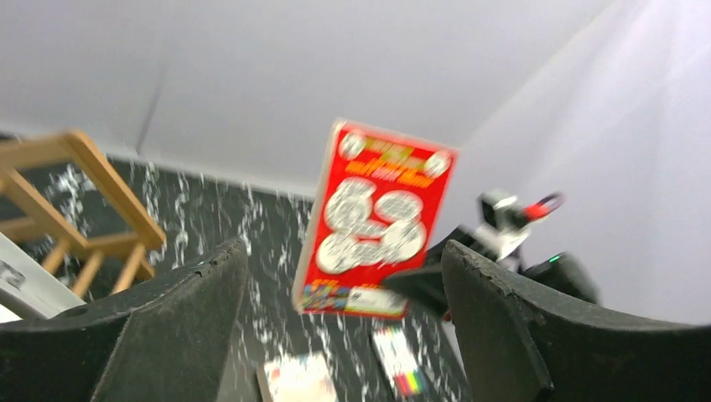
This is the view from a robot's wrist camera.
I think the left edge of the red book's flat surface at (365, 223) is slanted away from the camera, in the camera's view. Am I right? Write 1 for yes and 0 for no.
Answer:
0
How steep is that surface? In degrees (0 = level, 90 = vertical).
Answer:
63 degrees
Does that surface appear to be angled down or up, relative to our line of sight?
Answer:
Down
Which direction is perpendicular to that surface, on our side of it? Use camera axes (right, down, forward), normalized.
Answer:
[0.27, 0.29, -0.92]
